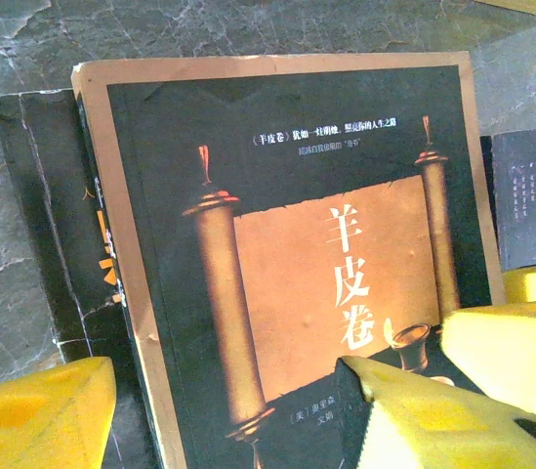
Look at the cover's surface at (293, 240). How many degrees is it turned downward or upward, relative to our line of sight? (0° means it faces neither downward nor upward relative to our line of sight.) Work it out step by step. Normal (right, down, forward): x=0.54, y=0.04, z=-0.84
Result: 4° down.
